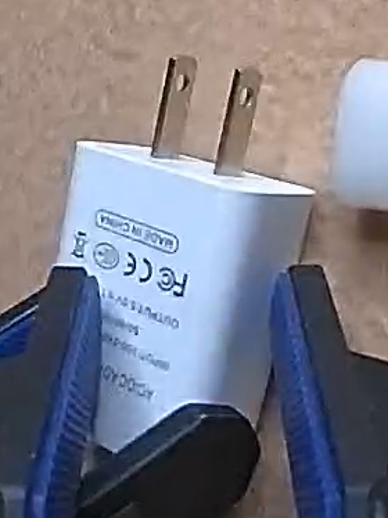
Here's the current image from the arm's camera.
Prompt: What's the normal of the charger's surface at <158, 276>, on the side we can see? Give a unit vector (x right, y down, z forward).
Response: x=-0.57, y=0.03, z=-0.82

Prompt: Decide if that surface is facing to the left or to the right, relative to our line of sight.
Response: left

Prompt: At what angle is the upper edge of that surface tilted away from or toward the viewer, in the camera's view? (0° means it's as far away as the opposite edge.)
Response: toward by 3 degrees

